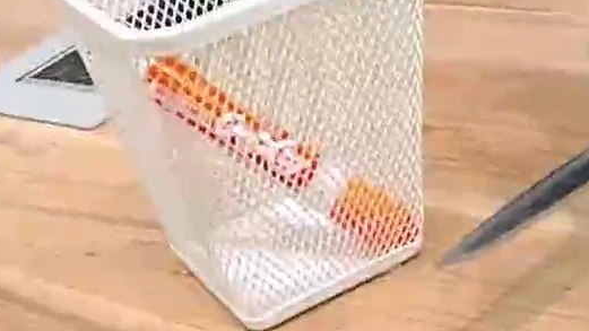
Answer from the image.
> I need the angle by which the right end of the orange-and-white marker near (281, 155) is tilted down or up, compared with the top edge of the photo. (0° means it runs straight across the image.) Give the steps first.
Ends: right (416, 242); left (146, 67)
Result: Down by 33°
